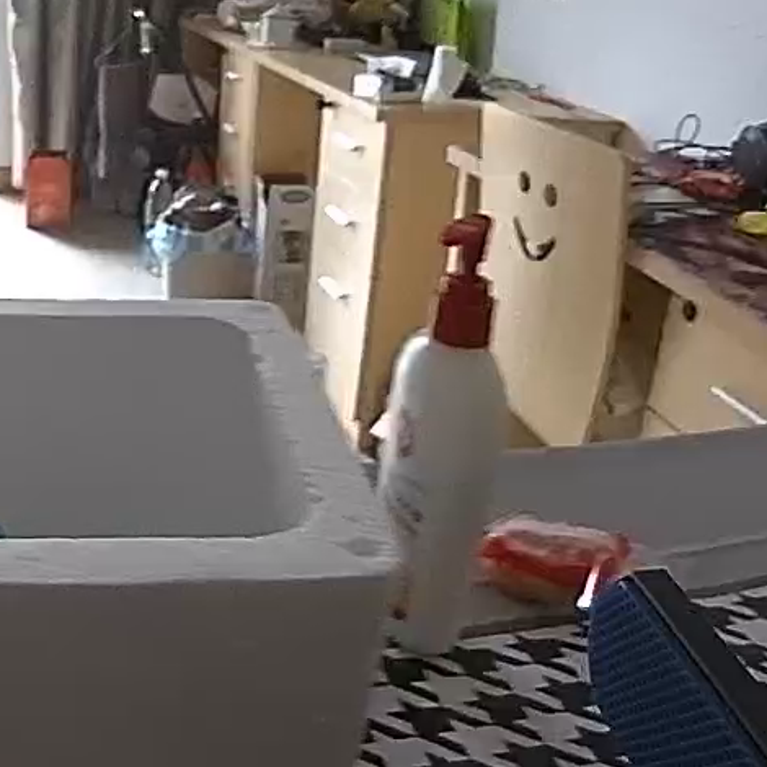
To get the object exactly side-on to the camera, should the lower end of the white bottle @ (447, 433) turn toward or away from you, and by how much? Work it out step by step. Ends: lower (420, 651); upper (464, 213)
Axis, upper to lower (right, down, forward): (-0.07, 0.97, 0.21)
Result: Turn it toward me by 15 degrees.
